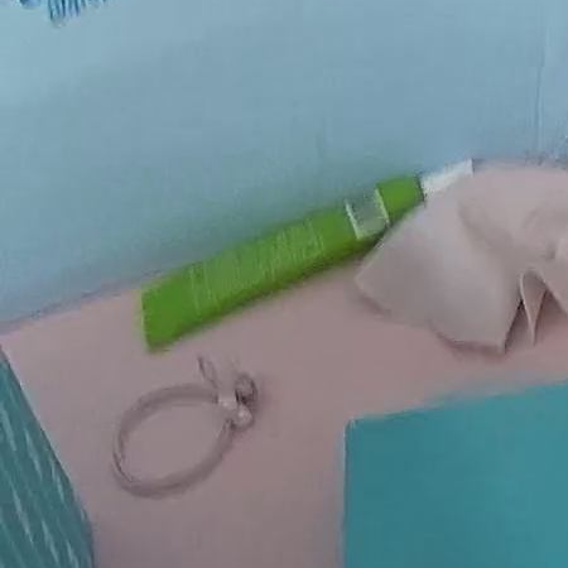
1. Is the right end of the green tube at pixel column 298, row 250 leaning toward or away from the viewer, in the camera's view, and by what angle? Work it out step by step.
Ends: right column 462, row 175; left column 141, row 334
Axis, left to right (right, down, forward): (0.92, -0.40, -0.04)
Result: toward by 1°
